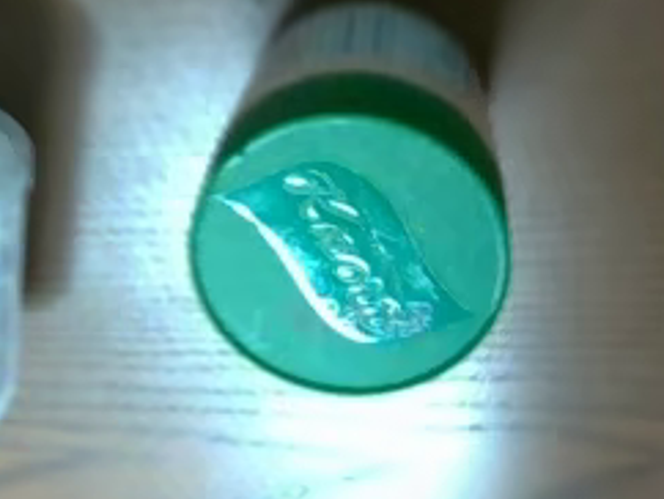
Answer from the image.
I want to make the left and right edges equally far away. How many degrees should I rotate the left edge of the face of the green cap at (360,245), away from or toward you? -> Turn it 1° toward me.
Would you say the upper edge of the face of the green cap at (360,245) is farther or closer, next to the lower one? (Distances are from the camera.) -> Closer.
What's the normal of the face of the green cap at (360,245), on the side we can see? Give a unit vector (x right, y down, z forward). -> x=-0.04, y=0.40, z=-0.92
